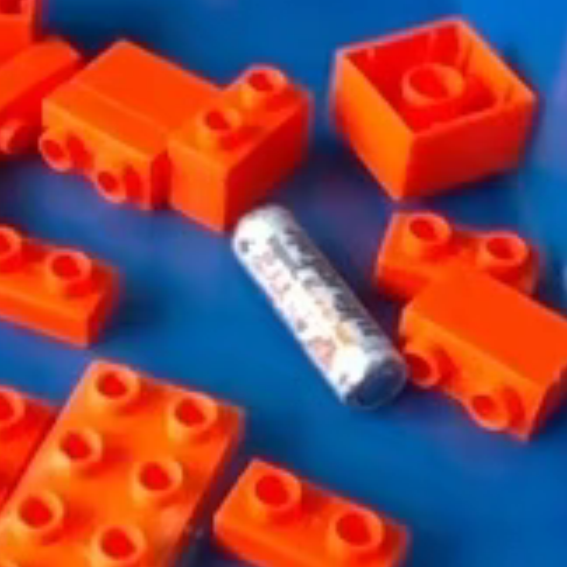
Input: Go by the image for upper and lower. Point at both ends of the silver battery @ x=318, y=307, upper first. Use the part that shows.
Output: x=247, y=214 and x=389, y=400
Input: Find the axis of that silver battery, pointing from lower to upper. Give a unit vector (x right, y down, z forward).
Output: [-0.50, -0.66, 0.56]
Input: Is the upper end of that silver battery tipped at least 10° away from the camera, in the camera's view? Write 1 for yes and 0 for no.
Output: 1
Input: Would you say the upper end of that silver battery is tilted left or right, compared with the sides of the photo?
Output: left
